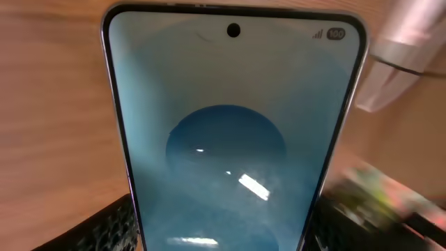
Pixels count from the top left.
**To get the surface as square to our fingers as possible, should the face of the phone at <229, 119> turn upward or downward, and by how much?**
Turn it 2° down

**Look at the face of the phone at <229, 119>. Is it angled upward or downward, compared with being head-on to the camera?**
Down

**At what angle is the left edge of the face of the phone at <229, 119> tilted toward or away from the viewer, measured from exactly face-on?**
1° toward

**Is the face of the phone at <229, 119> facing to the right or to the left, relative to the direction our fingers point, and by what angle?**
0°

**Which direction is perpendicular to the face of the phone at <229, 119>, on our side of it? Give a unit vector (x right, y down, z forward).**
(-0.01, 0.41, -0.91)

